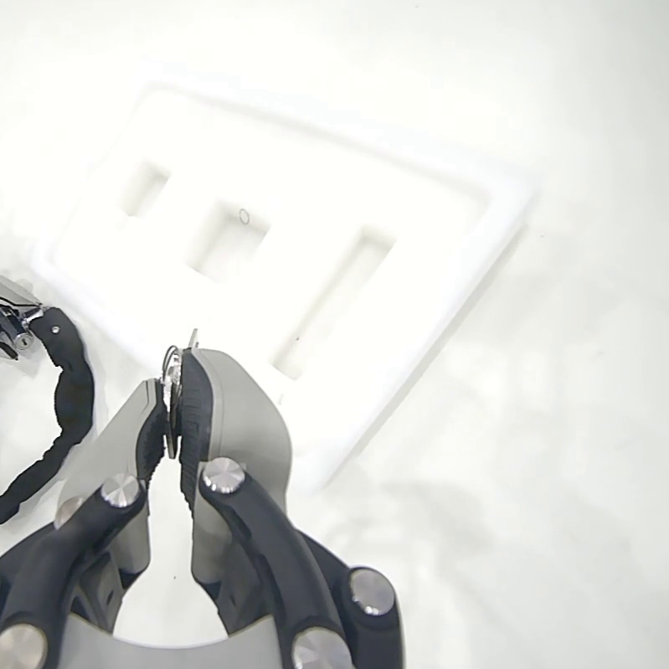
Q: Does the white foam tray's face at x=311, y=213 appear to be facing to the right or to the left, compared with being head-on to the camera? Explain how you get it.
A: Normal (right, down, forward): [-0.14, -0.24, -0.96]
Result: Left.
